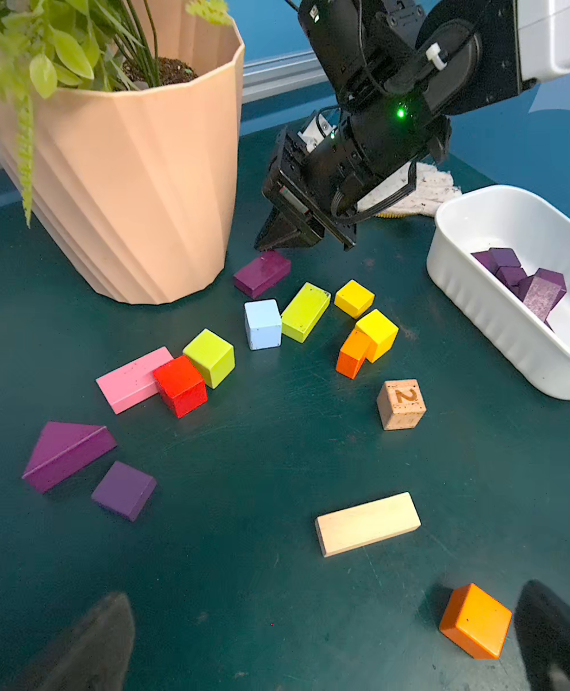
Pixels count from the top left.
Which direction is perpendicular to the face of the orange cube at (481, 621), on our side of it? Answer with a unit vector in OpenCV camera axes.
[0.05, -0.59, -0.81]
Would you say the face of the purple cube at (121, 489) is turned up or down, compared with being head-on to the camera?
Up.
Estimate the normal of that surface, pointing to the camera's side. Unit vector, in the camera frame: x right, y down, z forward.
[0.05, -0.55, -0.83]
